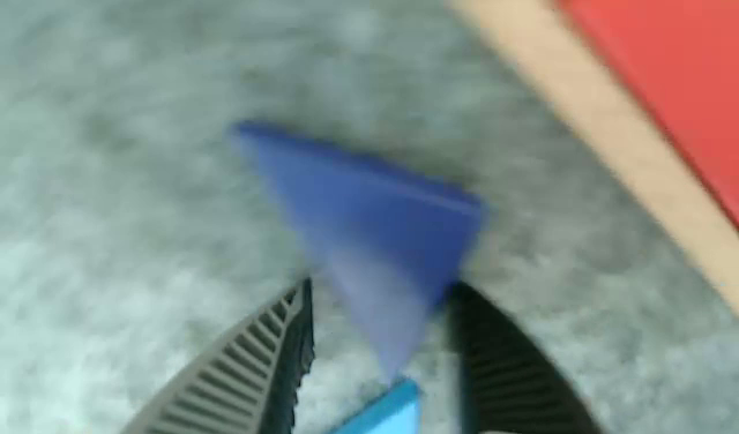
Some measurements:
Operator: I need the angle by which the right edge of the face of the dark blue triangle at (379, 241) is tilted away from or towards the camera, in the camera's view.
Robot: 3° away from the camera
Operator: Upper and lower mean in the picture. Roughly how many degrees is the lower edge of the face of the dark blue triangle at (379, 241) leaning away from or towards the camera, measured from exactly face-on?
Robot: 36° away from the camera
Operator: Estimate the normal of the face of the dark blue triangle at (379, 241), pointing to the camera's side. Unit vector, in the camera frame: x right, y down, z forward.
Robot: x=0.03, y=0.55, z=-0.84
